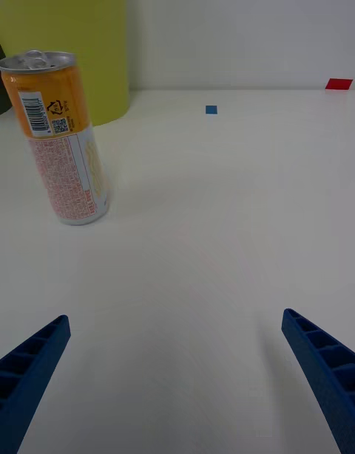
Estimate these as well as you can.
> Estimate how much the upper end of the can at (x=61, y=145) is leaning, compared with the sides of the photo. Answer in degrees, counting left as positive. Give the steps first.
Ends: upper (x=31, y=51); lower (x=87, y=223)
Result: 18
